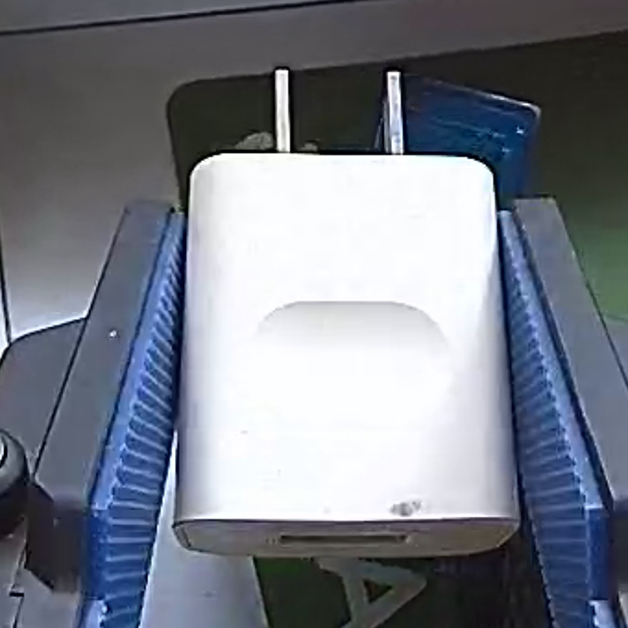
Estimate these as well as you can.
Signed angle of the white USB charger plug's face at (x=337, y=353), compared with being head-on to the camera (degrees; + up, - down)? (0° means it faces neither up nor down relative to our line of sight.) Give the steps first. Normal (right, down, forward): x=0.00, y=-0.29, z=-0.96
Result: 15
